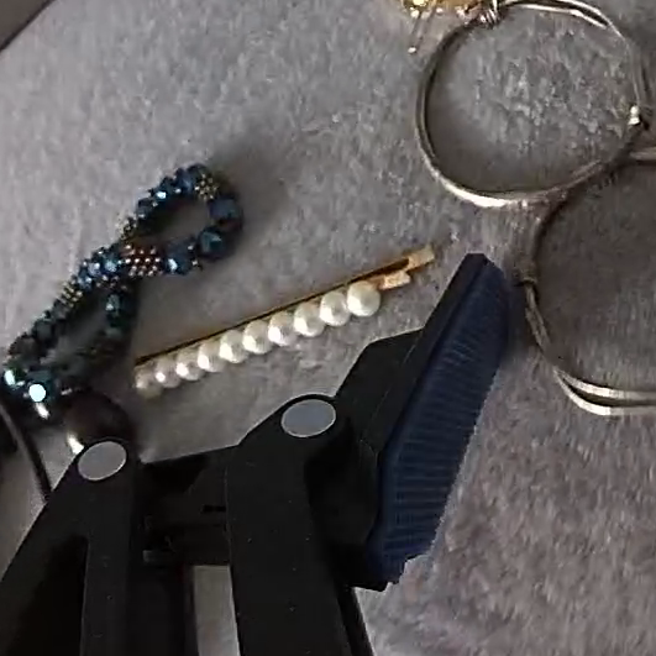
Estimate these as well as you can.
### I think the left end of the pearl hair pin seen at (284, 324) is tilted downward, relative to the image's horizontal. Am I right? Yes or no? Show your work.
Ends: left (133, 386); right (438, 258)
Result: Yes.

